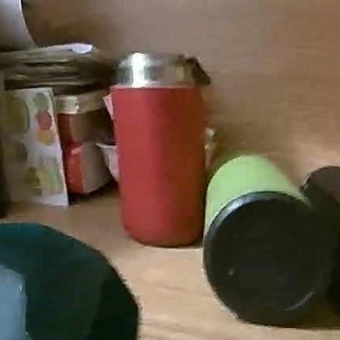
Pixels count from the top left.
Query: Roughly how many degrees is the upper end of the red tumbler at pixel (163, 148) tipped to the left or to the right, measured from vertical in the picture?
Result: 4 degrees to the left.
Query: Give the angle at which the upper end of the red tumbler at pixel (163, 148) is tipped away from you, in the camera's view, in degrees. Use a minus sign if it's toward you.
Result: -8
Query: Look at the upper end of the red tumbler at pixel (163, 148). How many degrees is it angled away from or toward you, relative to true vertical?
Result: 1 degree away from me.
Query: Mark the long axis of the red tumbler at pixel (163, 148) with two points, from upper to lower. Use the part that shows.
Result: (153, 52) and (167, 246)
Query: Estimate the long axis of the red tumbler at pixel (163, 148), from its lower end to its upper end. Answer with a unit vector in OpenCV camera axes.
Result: (-0.02, -0.99, -0.17)
